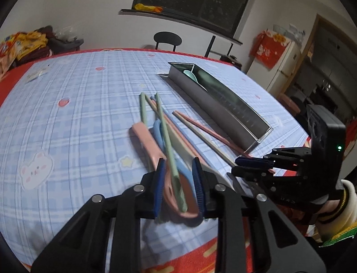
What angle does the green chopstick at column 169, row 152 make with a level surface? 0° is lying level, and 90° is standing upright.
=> 7°
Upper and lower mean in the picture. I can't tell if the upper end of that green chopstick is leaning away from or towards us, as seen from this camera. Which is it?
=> away
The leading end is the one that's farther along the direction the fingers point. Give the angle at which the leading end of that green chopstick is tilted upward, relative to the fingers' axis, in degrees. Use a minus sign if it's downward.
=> 25
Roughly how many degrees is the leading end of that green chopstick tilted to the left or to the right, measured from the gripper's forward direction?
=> left by 13°
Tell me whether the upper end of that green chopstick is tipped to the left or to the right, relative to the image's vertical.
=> left
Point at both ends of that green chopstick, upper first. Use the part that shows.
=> column 157, row 92 and column 184, row 212
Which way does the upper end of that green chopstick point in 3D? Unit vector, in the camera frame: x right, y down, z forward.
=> (-0.21, -0.68, 0.70)
